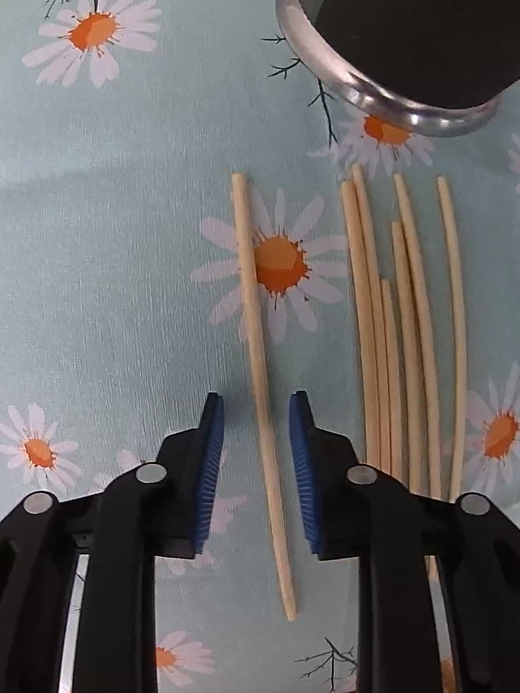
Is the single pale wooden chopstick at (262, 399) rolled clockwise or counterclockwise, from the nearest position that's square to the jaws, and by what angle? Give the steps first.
Ends: upper (237, 172); lower (289, 621)
Axis, lower to upper (right, down, forward): x=-0.11, y=-0.99, z=-0.13
Fingers: x=-0.01, y=-0.35, z=0.93
Result: CCW by 7 degrees

